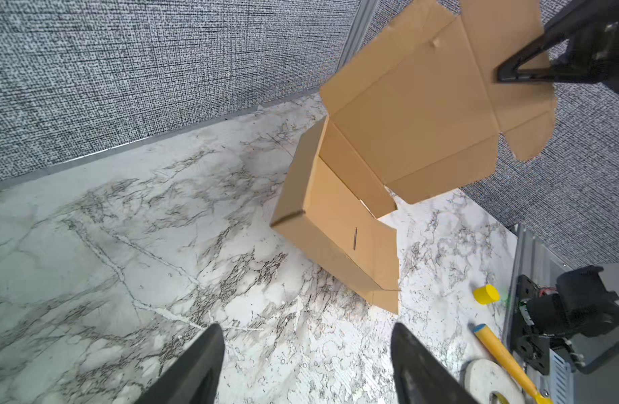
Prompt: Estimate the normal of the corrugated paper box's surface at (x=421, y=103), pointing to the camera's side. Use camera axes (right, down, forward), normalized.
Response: x=-0.16, y=0.71, z=-0.69

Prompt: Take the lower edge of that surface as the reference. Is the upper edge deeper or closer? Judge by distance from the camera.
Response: closer

